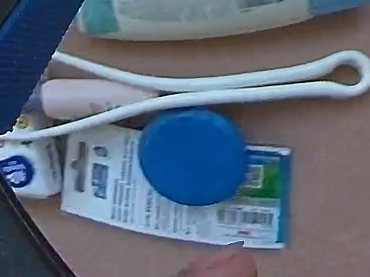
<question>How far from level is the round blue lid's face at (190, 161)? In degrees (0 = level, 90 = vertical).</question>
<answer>5 degrees.</answer>
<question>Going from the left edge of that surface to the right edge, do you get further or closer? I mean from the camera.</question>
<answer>Closer.</answer>
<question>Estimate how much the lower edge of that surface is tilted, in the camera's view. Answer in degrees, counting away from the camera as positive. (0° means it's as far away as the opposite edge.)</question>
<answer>4</answer>
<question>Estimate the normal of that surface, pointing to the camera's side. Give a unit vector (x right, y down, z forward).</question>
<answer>x=-0.19, y=0.01, z=-0.98</answer>
